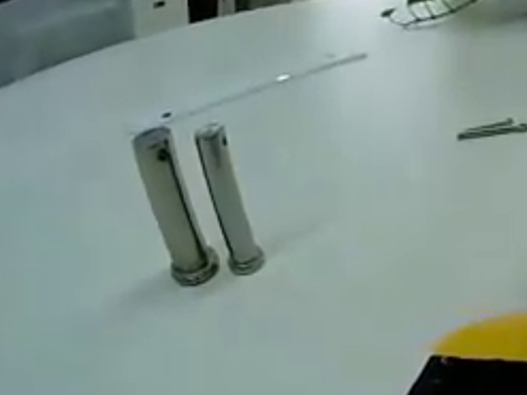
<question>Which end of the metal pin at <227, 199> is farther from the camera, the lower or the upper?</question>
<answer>the lower end</answer>
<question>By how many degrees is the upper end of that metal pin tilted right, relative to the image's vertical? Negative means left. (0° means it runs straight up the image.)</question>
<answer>-16</answer>
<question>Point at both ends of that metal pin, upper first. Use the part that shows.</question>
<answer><208, 124> and <252, 273></answer>
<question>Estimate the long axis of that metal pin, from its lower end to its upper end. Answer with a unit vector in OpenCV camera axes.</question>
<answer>(-0.23, -0.85, -0.47)</answer>
